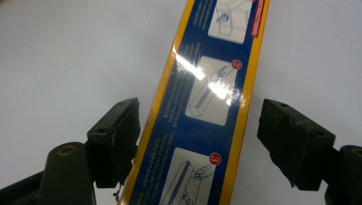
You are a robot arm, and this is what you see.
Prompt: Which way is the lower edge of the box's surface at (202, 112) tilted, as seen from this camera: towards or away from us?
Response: towards

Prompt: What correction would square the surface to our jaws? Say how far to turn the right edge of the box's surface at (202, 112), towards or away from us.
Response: turn it 2° away from us

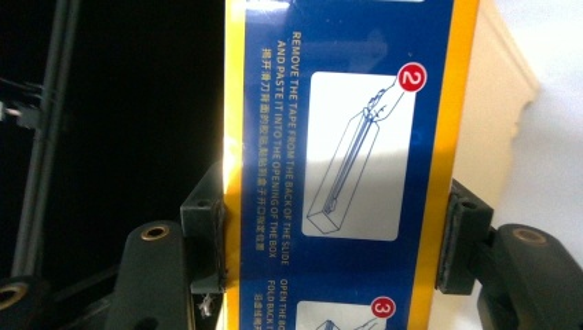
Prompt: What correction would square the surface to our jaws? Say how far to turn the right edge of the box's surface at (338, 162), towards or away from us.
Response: turn it 3° away from us

